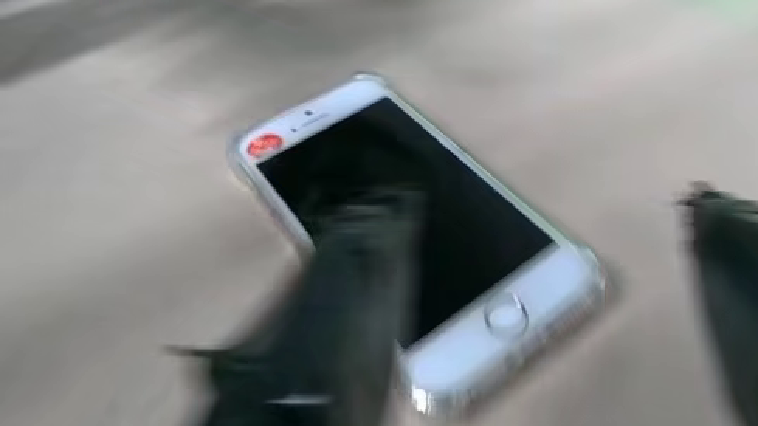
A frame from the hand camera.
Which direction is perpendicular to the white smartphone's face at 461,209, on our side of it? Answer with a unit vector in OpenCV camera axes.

(-0.23, -0.63, -0.74)

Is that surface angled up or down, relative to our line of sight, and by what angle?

up by 40°

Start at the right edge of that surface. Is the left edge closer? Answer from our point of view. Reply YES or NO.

NO

